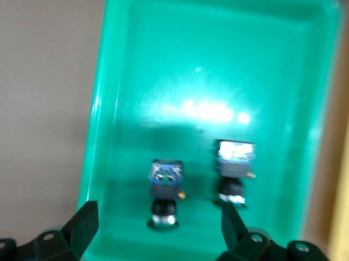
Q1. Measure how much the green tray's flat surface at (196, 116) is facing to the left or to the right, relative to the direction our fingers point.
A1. 1° to the left.

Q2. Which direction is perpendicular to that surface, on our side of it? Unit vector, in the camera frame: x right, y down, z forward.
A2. [-0.02, 0.03, -1.00]

